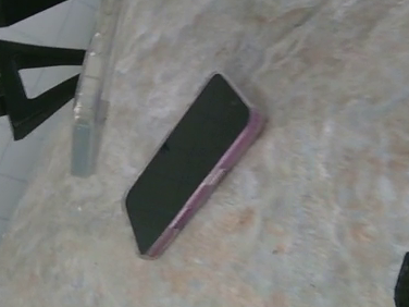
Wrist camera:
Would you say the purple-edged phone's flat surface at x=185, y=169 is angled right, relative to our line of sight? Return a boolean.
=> False
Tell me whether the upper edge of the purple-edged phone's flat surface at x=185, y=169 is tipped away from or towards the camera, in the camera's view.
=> Away from the camera.
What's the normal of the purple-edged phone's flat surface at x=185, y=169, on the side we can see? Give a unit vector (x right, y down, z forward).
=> (-0.73, -0.29, -0.62)
